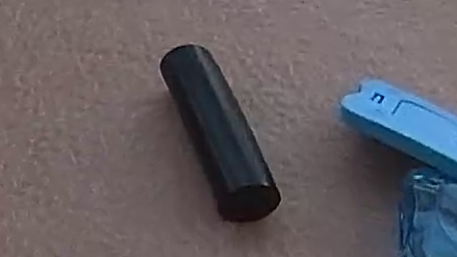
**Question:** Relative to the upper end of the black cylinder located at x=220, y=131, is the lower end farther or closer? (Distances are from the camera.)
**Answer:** Closer.

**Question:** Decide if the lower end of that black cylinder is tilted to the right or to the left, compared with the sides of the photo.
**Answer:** To the right.

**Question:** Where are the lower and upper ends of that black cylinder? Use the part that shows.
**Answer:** x=258, y=218 and x=176, y=47

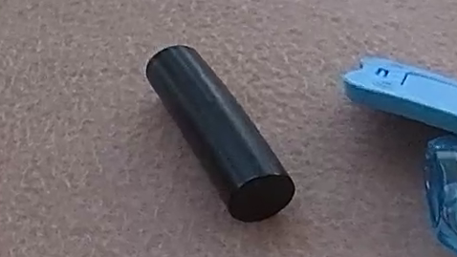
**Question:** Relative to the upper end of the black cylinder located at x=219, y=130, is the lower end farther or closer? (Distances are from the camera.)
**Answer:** Closer.

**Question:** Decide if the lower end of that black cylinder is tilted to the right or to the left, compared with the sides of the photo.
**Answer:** To the right.

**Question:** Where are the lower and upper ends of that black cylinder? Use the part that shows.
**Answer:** x=271, y=215 and x=161, y=50

